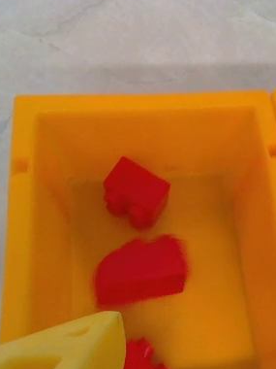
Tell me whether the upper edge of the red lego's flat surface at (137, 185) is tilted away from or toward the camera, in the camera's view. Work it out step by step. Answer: Normal (right, down, forward): (-0.04, -0.32, -0.94)
Result: away
